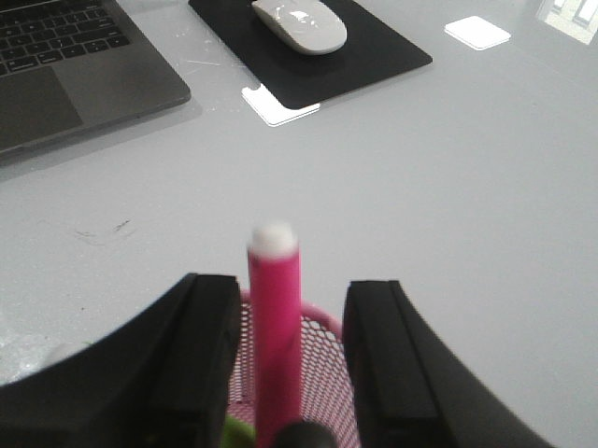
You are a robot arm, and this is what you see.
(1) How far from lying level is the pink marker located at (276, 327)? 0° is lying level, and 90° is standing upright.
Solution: 60°
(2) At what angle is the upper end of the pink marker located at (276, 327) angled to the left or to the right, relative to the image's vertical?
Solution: to the left by 1°
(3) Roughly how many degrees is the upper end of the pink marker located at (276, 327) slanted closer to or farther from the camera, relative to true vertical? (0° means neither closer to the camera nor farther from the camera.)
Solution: farther from the camera by 30°
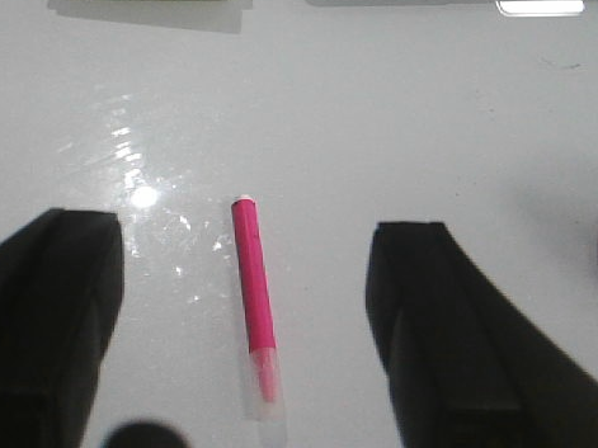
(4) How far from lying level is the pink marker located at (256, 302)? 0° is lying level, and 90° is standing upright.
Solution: 1°
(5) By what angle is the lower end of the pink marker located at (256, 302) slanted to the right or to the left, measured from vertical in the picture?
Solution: to the right by 8°
